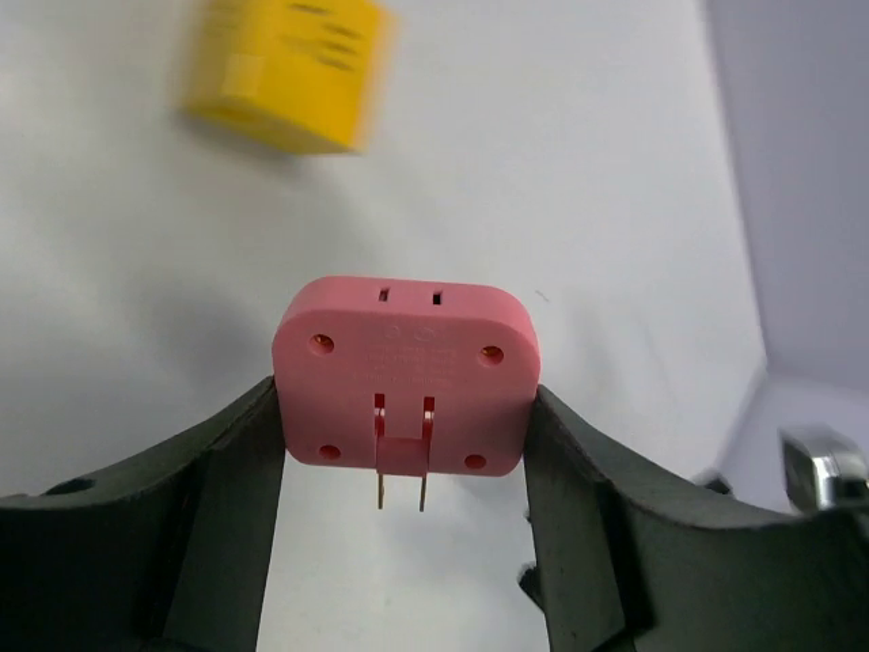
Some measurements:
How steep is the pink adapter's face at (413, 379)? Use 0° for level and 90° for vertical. 45 deg
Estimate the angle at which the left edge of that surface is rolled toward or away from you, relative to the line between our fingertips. away from me by 1 deg
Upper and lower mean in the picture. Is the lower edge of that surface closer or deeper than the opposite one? deeper
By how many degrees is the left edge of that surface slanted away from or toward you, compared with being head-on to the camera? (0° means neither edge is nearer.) away from me by 4 deg
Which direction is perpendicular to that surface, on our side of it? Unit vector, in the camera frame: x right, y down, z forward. (-0.03, 0.54, -0.84)
